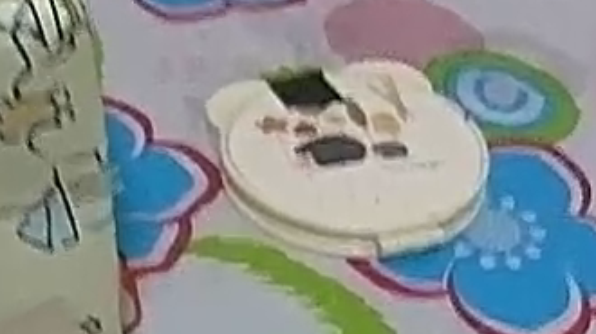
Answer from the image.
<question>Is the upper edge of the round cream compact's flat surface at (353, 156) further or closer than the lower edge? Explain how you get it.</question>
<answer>Normal (right, down, forward): (0.02, -0.80, -0.59)
Result: further</answer>
